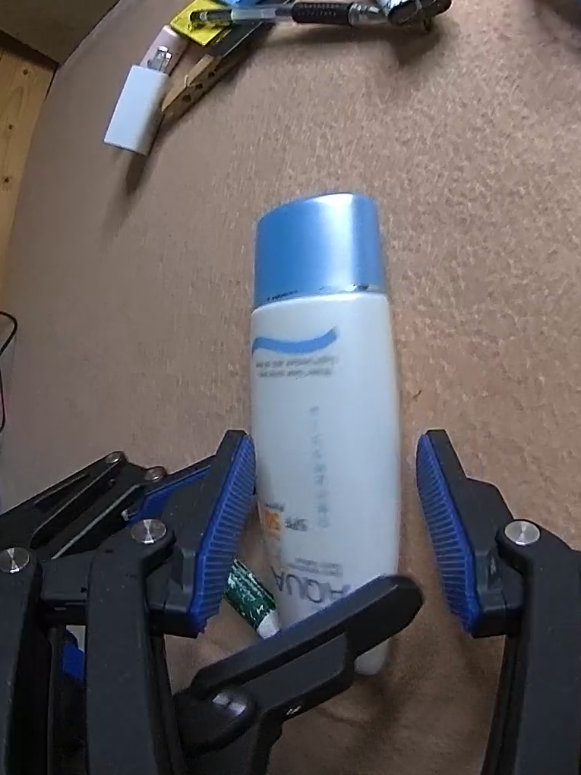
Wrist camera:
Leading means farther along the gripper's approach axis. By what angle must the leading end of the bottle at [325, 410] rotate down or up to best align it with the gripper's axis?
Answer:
Turn it 69° down.
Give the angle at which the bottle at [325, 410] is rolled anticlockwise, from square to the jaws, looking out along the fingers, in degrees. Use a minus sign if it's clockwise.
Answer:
3
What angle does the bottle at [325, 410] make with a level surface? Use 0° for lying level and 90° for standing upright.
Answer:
3°.
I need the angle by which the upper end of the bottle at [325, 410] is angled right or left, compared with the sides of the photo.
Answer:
3° left.
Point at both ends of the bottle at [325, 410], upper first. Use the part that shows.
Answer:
[315, 193] and [336, 625]
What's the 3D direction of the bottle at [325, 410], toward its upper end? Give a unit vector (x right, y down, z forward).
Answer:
(-0.04, -1.00, -0.03)
